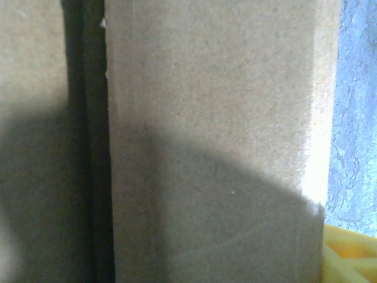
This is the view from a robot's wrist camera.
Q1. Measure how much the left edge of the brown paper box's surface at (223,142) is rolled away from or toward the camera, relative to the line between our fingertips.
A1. Toward the camera by 5°

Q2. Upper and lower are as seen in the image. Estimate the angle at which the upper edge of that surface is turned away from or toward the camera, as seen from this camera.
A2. Toward the camera by 9°

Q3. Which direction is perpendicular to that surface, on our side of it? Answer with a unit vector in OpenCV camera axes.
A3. [0.06, 0.16, -0.99]

